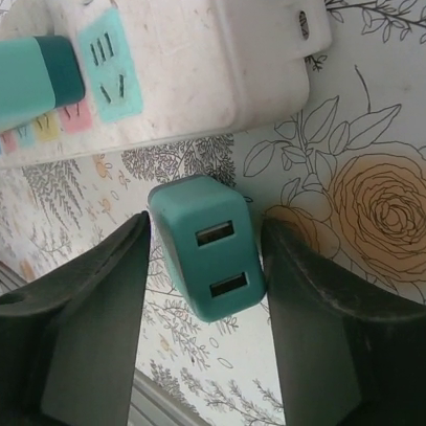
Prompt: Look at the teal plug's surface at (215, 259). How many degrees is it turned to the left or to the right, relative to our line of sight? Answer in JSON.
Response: {"direction": "right", "degrees": 11}

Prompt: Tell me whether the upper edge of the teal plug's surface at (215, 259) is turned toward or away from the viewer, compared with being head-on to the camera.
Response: toward

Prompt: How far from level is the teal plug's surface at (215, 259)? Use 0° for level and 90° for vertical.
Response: 60 degrees

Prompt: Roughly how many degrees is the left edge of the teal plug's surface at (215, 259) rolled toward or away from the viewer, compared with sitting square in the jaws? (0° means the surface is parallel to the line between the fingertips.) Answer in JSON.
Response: {"direction": "toward", "degrees": 10}

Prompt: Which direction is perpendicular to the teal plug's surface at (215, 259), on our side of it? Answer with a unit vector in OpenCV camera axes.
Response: (0.18, 0.23, -0.96)

